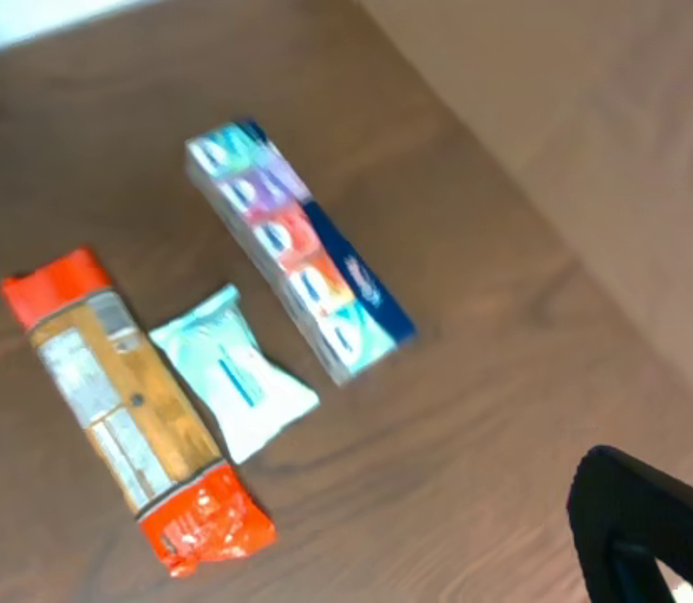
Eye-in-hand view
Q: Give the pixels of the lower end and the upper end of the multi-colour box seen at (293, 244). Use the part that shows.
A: (377, 360) and (207, 126)
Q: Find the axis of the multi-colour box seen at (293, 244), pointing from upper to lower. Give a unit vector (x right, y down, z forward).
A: (0.58, 0.80, -0.16)
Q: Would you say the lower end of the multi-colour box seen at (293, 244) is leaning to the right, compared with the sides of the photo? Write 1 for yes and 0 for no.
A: 1
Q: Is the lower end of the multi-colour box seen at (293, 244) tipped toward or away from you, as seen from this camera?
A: toward
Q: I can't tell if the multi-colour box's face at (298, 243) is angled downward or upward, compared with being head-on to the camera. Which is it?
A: up
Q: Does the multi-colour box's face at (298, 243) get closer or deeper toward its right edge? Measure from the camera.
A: deeper
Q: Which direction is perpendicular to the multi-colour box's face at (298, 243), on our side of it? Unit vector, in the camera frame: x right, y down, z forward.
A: (0.24, -0.36, -0.90)
